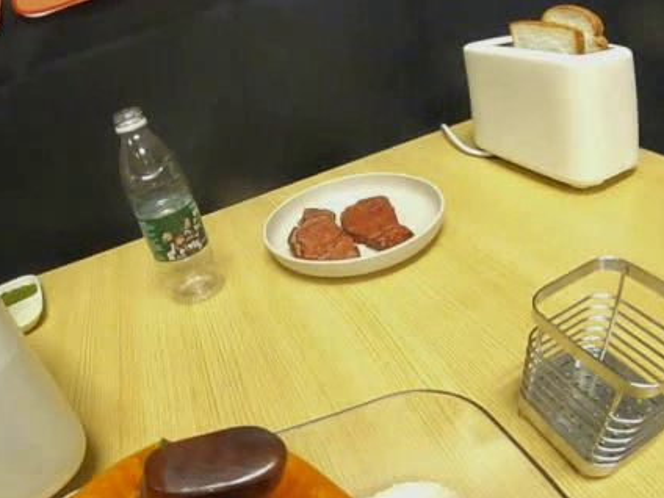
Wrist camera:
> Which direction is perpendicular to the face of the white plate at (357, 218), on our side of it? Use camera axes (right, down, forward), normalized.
x=-0.23, y=-0.79, z=-0.56
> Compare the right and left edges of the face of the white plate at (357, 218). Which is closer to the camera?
the right edge
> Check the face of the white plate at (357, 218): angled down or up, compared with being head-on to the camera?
up
